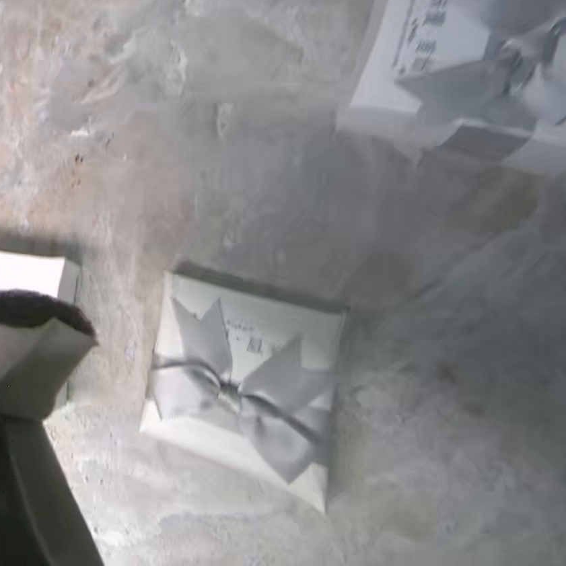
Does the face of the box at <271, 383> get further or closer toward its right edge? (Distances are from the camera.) further
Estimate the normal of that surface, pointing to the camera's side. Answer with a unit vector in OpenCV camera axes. [0.19, -0.17, -0.97]
